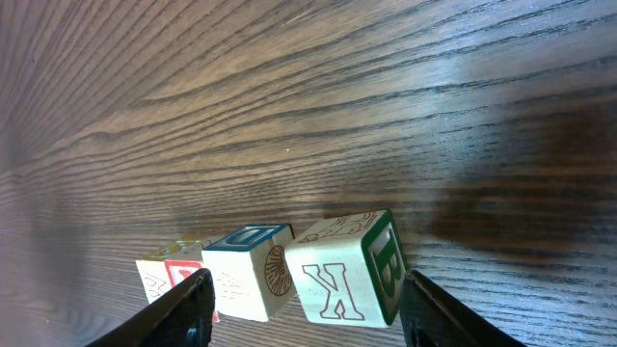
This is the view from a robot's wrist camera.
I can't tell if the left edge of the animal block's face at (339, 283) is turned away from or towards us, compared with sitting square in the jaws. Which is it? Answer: away from us
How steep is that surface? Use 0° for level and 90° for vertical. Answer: 2°
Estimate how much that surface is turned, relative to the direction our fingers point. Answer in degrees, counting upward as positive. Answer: 9
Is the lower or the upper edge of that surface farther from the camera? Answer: the lower edge
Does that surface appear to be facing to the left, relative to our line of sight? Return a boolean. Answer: true
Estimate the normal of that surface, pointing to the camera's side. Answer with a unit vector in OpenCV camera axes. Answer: [-0.49, 0.24, -0.84]
